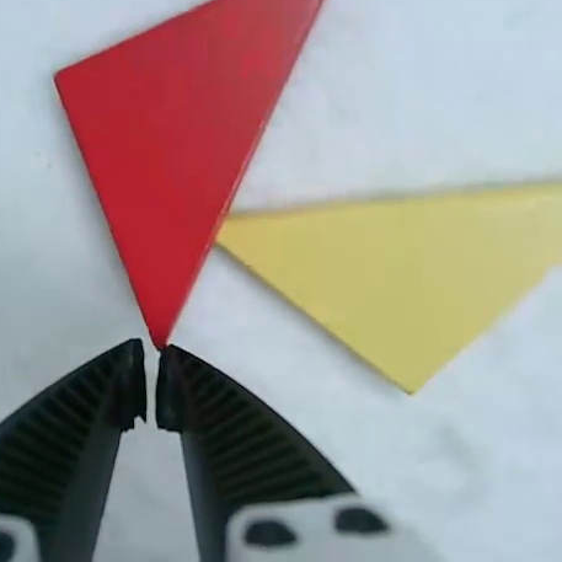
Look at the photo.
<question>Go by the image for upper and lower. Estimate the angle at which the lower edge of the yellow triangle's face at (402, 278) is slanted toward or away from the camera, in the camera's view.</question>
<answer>Away from the camera by 22°.</answer>
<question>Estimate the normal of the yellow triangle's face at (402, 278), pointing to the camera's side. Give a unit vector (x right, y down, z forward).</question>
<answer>x=0.06, y=0.36, z=-0.93</answer>
